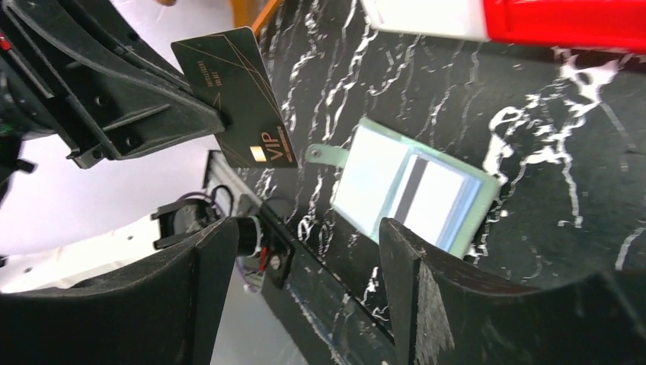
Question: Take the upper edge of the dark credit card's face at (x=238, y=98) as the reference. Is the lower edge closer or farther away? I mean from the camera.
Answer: farther away

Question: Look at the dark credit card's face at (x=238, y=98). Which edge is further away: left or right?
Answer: left

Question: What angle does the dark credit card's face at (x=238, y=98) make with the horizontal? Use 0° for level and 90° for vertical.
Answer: 50°

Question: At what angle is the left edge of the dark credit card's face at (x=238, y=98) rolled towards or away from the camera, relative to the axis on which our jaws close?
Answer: away by 18°

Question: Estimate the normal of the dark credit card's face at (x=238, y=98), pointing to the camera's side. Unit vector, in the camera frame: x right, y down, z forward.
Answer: x=-0.30, y=0.57, z=-0.76

